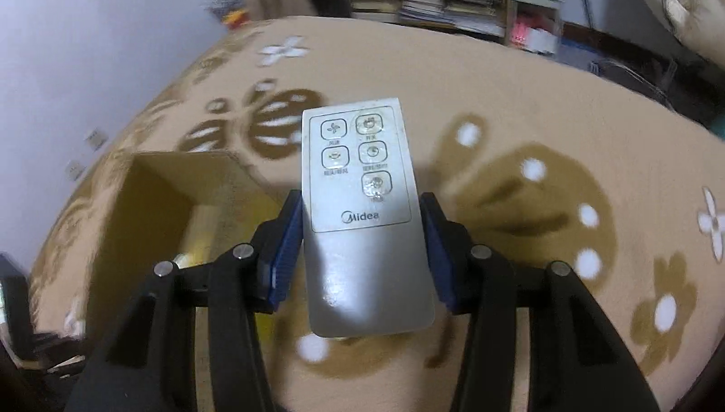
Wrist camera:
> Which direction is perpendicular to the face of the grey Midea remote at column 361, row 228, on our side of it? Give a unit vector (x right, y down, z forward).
(-0.11, -0.21, -0.97)
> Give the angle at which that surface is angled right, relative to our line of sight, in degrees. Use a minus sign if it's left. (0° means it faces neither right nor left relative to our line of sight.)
-7
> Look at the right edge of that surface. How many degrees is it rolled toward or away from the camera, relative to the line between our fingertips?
7 degrees toward
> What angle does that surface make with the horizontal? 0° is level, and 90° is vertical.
16 degrees
